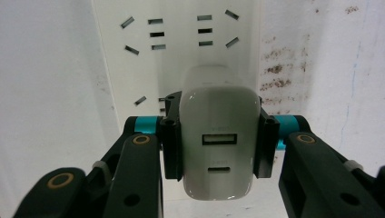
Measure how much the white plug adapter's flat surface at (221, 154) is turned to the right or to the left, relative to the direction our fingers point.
1 degree right

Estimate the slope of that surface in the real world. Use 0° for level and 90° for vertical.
2 degrees

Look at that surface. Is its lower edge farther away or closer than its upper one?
farther away

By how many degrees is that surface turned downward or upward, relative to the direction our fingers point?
1 degree down

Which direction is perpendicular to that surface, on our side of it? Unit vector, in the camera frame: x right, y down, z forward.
x=0.02, y=0.32, z=-0.95

